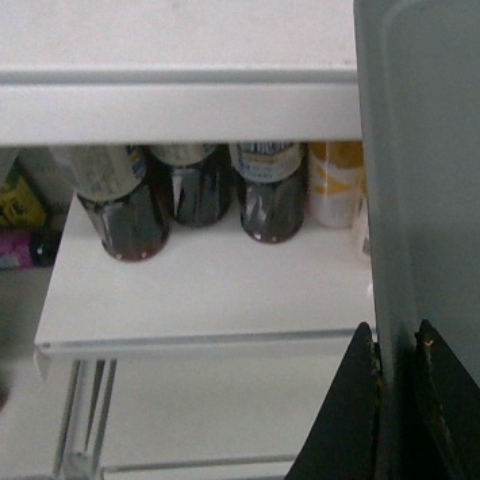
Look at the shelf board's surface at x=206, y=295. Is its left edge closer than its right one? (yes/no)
No
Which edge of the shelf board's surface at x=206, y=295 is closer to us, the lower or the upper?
The lower edge
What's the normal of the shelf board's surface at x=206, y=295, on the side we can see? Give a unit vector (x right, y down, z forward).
[-0.10, -0.52, -0.85]
